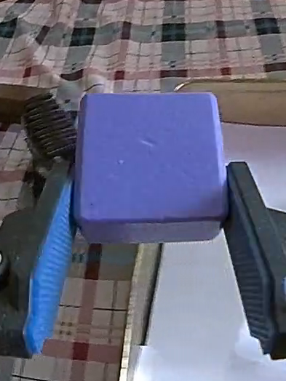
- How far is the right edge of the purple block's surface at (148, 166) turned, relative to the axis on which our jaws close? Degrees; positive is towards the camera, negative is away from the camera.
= 0
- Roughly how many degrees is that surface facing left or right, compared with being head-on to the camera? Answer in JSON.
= {"direction": "none", "degrees": 0}
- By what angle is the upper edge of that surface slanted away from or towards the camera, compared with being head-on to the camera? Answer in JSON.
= {"direction": "away", "degrees": 26}
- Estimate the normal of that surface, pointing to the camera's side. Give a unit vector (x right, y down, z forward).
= (-0.01, -0.39, -0.92)
